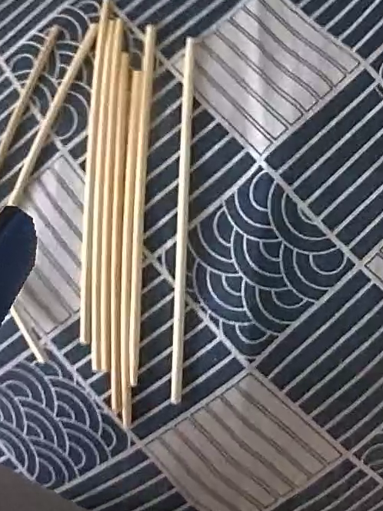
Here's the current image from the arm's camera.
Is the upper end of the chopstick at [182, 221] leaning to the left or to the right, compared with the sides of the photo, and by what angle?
2 degrees right.
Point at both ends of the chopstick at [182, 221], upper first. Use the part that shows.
[190, 37] and [177, 403]
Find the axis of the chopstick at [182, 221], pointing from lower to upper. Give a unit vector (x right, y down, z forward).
[0.04, -1.00, -0.03]
